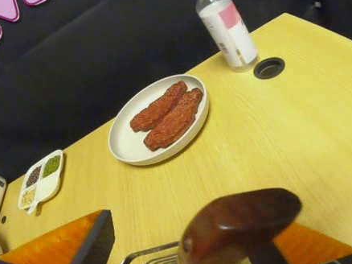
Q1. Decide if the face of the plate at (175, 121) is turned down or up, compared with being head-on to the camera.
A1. Up

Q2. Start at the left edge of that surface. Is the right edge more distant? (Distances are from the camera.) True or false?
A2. False

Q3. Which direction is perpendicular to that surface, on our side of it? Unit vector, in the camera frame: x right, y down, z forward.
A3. x=-0.55, y=-0.55, z=-0.63

